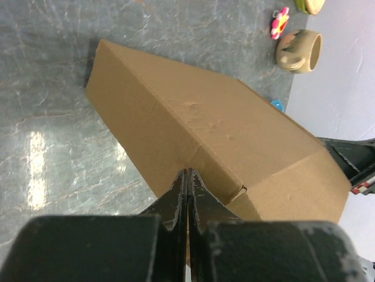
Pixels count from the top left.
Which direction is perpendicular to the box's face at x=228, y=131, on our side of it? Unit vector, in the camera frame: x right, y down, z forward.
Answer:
[0.47, -0.75, -0.47]
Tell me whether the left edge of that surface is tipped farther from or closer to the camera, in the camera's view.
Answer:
closer
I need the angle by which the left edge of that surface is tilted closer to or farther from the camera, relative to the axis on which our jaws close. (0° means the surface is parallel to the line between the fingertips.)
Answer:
29° closer
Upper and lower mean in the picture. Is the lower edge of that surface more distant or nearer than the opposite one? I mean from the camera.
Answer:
nearer
